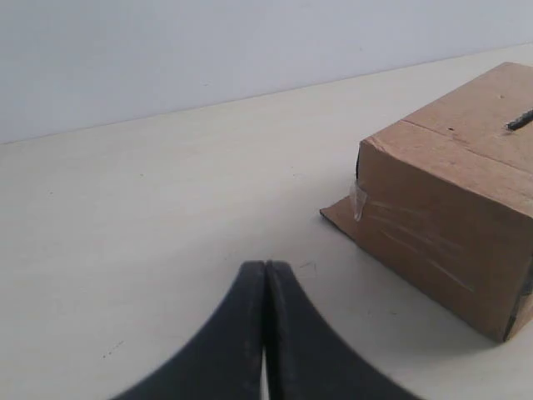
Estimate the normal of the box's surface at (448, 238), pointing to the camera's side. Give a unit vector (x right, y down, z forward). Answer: [-0.81, 0.40, -0.44]
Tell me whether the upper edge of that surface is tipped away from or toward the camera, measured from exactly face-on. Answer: Toward
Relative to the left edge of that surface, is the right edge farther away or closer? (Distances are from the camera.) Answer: Closer
